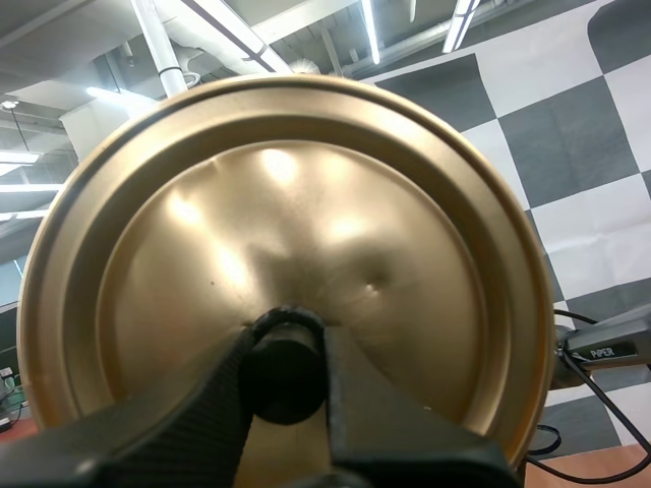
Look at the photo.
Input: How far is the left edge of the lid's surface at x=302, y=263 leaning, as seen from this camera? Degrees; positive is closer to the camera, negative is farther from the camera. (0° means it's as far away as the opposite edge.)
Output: -4
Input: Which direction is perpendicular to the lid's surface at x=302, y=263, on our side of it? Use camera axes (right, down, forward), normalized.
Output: (-0.02, -0.01, -1.00)
